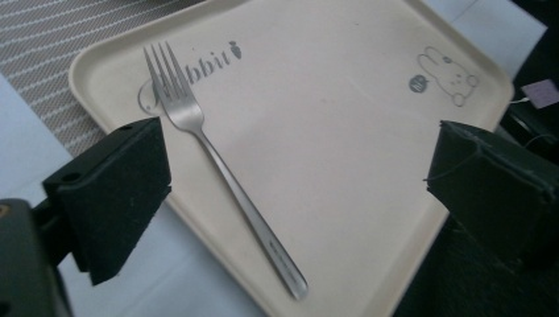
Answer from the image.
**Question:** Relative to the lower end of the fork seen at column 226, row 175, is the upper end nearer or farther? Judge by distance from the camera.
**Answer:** farther

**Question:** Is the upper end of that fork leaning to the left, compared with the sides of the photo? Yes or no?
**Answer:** yes

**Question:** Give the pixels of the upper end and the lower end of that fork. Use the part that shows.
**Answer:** column 143, row 48 and column 306, row 295

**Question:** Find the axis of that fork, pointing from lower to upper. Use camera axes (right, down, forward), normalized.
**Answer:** (-0.57, -0.79, 0.21)

